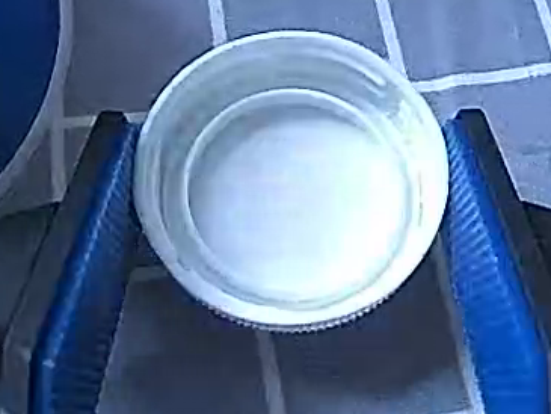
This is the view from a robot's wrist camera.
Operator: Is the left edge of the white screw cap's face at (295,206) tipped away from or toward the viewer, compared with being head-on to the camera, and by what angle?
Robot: 3 degrees away
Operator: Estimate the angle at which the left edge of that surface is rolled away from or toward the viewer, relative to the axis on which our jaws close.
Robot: 4 degrees away
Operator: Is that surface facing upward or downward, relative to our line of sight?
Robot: up
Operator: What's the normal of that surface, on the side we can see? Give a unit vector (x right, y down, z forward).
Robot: (-0.06, -0.27, -0.96)
